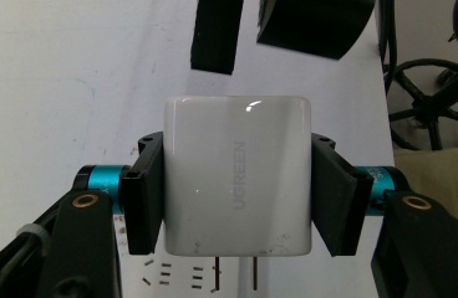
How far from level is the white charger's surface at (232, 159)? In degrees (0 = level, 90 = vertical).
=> 15°
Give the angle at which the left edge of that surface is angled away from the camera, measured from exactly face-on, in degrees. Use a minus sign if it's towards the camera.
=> -2
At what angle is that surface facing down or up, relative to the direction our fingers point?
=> Up by 21°
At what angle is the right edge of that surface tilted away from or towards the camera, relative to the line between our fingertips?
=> Towards by 3°
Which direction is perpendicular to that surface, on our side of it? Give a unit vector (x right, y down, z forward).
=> [0.03, -0.06, -1.00]
